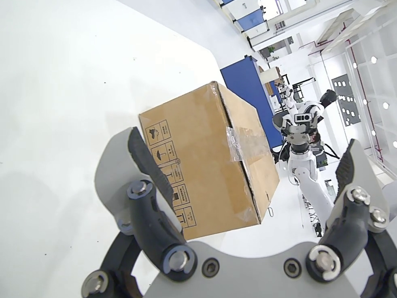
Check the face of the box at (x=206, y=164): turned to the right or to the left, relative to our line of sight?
left
